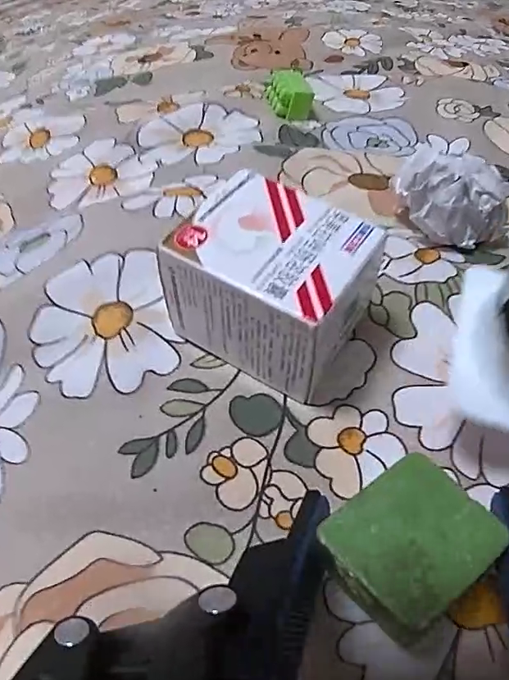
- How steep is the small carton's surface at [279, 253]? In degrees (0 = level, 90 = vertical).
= 8 degrees
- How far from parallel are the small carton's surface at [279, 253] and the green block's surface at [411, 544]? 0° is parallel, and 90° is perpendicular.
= 6 degrees
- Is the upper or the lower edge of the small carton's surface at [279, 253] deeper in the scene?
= upper
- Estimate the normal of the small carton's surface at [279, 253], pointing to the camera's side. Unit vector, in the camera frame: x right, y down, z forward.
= (-0.02, -0.56, -0.83)
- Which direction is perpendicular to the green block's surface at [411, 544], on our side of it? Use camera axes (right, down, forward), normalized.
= (-0.08, -0.63, -0.78)
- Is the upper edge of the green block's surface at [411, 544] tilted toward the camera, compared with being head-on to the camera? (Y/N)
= N
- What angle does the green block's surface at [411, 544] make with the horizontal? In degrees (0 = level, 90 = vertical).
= 3 degrees
